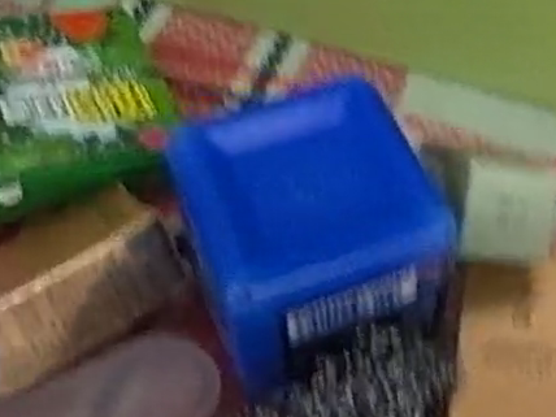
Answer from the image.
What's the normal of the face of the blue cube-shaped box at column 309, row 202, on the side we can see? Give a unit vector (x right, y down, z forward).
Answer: [-0.07, -0.53, -0.85]
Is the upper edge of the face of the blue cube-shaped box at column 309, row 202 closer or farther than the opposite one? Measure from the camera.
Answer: Farther
